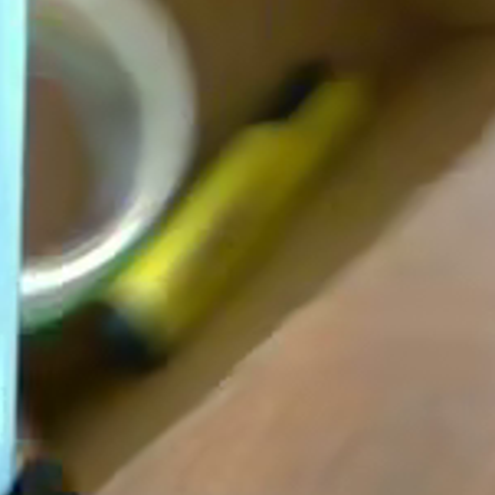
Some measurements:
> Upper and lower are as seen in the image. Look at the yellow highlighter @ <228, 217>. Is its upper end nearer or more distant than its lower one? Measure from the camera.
More distant
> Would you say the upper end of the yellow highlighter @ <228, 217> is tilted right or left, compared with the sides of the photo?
Right
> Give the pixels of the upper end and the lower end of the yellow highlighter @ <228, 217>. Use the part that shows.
<346, 74> and <114, 356>
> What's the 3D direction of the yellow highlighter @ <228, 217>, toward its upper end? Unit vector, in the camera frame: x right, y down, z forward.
[0.56, -0.71, 0.44]
